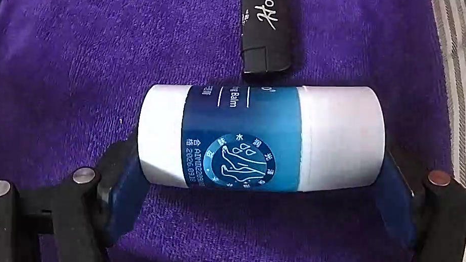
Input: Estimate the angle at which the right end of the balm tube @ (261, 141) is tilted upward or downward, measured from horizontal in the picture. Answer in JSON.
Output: {"direction": "down", "degrees": 1}
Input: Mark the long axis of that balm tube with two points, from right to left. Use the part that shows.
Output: (385, 137) and (137, 133)
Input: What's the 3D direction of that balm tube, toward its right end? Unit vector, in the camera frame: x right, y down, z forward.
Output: [1.00, 0.03, -0.08]
